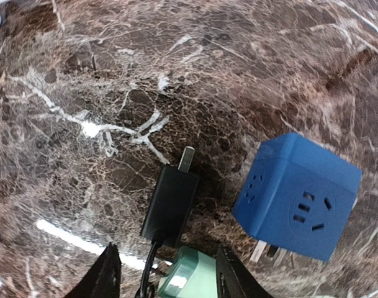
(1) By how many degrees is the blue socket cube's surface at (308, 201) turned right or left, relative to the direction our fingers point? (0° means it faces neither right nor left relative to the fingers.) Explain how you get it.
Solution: Normal (right, down, forward): [-0.03, -0.10, -0.99]
Fingers: [-0.06, -0.43, 0.90]
Result: left by 6 degrees
